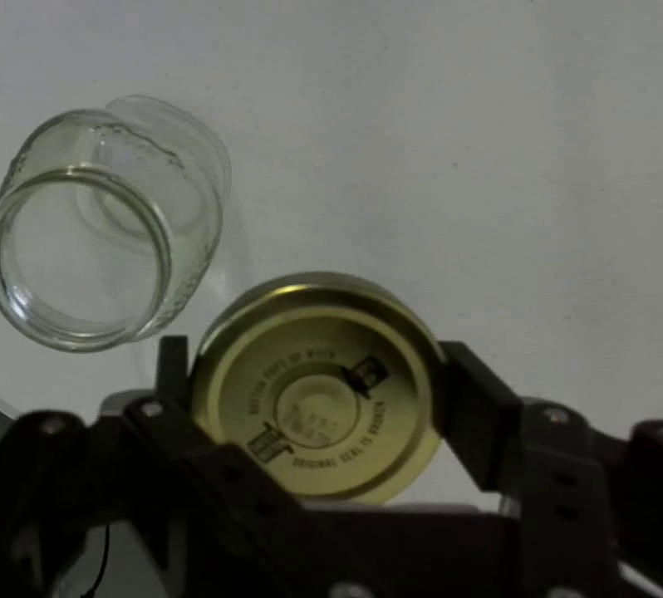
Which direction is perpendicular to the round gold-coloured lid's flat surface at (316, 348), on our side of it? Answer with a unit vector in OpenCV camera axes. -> [0.15, 0.12, -0.98]
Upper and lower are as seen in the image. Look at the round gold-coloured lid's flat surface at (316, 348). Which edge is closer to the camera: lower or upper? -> The upper edge.
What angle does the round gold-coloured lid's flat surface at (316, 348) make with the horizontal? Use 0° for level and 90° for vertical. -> 14 deg.
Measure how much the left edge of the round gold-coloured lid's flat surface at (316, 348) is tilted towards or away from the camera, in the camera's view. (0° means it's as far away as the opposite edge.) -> Towards the camera by 7 deg.
